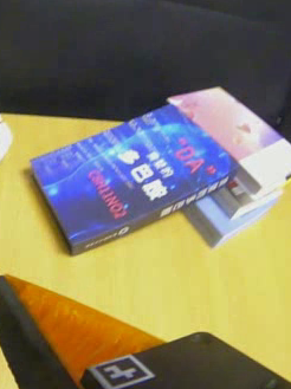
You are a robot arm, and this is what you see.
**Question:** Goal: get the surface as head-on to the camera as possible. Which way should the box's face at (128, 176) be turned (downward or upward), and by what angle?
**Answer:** Turn it 38 deg down

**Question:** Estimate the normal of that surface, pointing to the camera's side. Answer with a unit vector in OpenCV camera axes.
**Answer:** [0.09, -0.57, -0.82]

